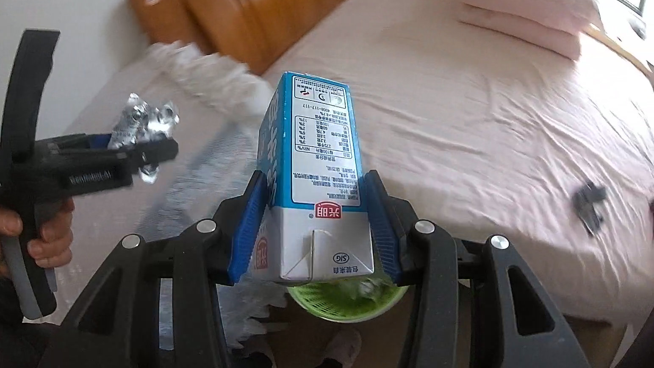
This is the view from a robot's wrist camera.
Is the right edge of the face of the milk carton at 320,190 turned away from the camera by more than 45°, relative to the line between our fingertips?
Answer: No.
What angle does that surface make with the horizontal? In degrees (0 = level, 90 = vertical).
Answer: 34°.
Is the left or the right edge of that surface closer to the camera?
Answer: Left.
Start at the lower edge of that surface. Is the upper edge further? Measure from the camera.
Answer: Yes.
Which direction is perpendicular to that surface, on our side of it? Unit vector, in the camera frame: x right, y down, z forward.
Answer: x=0.41, y=-0.28, z=-0.87
